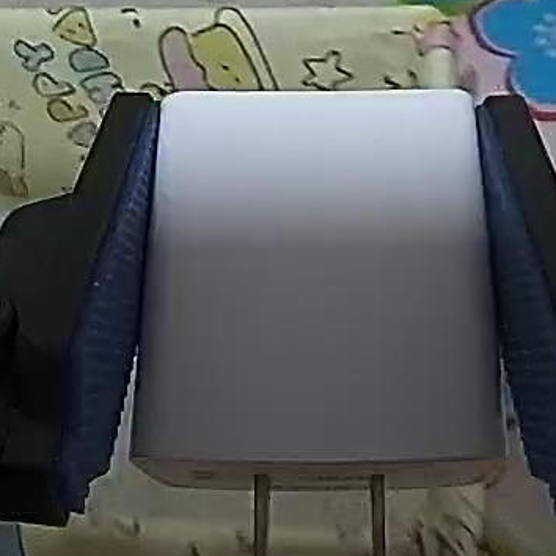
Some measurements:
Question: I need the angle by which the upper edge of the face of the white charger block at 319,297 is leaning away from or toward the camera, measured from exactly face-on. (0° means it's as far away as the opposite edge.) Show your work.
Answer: Normal (right, down, forward): (-0.04, -0.34, -0.94)
Result: 18 degrees away from the camera

